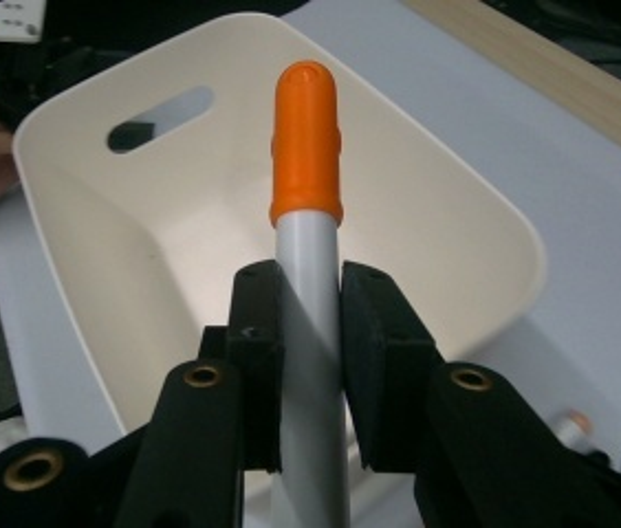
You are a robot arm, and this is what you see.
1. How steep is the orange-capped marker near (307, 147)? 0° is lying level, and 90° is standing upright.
13°
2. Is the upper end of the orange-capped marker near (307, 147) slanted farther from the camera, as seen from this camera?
yes
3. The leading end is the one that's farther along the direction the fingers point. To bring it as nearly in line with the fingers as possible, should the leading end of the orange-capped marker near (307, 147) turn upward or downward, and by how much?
turn it down by 52°
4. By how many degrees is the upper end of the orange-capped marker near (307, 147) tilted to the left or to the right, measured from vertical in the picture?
0°
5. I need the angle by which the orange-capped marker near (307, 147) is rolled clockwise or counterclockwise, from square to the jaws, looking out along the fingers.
CW by 2°
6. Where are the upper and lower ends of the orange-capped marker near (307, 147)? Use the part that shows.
(307, 62) and (307, 225)
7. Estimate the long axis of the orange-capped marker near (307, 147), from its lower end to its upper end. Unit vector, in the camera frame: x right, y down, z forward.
[0.00, -0.94, 0.34]
